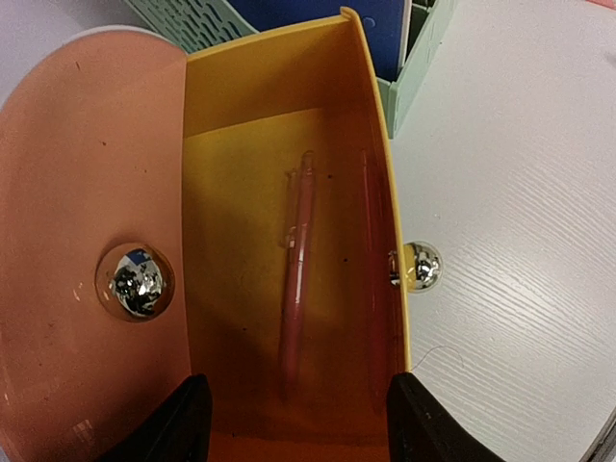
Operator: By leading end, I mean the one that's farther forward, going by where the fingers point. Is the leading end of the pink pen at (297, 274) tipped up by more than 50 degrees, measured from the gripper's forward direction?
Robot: yes
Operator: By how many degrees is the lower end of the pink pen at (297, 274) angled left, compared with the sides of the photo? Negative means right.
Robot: 6
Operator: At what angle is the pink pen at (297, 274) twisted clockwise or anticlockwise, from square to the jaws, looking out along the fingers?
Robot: clockwise by 7 degrees
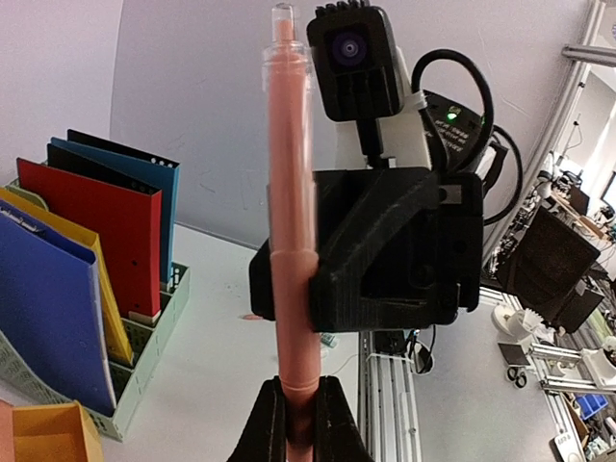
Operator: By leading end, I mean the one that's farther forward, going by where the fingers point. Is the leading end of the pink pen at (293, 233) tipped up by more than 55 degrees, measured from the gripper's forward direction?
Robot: yes
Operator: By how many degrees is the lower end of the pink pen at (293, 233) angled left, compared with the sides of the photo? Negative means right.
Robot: -2
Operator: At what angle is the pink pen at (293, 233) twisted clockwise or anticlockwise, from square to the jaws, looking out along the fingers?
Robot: anticlockwise by 2 degrees
